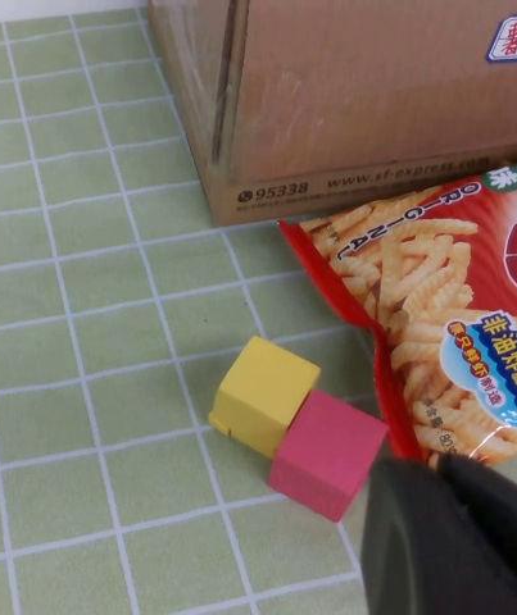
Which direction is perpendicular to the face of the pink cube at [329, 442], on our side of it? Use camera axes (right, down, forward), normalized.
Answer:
(0.08, -0.57, -0.82)
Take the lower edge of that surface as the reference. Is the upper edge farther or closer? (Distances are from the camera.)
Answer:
Farther
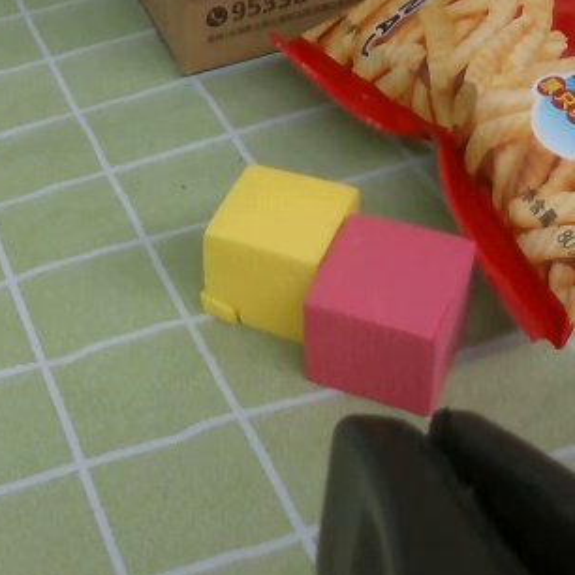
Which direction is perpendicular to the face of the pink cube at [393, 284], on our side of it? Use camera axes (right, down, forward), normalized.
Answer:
(-0.03, -0.66, -0.75)
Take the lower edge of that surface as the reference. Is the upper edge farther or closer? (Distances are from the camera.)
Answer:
Farther
